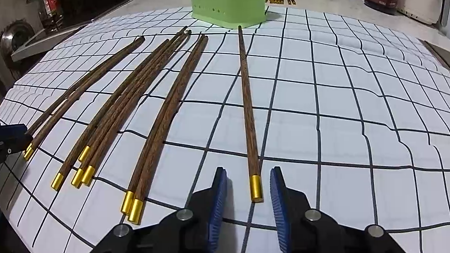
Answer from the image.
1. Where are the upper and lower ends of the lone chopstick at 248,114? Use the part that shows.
240,26 and 257,203
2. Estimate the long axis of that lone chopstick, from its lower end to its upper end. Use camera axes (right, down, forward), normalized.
(0.01, -0.73, 0.69)
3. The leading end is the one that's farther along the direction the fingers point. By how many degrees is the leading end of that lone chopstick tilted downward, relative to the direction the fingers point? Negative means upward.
-31
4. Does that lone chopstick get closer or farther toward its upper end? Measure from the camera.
farther
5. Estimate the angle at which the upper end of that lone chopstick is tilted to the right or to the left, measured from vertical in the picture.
6° to the left
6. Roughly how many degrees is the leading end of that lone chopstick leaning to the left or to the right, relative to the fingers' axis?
4° to the left
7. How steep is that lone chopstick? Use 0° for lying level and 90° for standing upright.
1°
